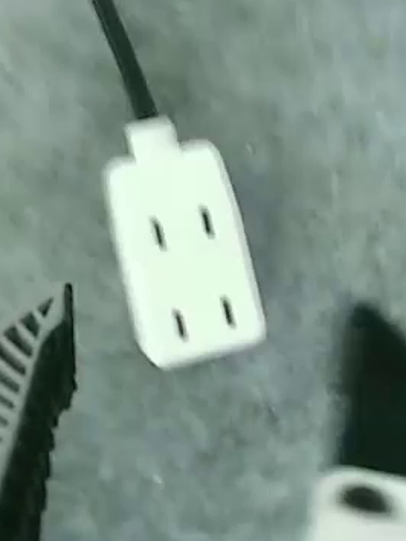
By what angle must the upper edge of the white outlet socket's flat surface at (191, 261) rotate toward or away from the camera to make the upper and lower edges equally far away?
Turn it 5° away from the camera.
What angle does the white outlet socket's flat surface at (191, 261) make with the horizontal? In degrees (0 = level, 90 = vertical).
1°.
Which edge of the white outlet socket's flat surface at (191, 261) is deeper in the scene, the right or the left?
The right edge.
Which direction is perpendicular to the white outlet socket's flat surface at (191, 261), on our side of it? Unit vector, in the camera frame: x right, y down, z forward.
(0.18, 0.10, -0.98)
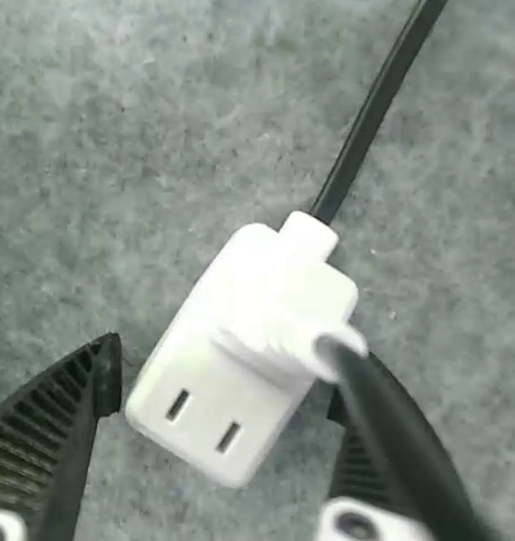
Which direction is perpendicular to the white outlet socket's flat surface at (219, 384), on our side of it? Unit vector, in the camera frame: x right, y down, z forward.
(0.15, 0.00, -0.99)
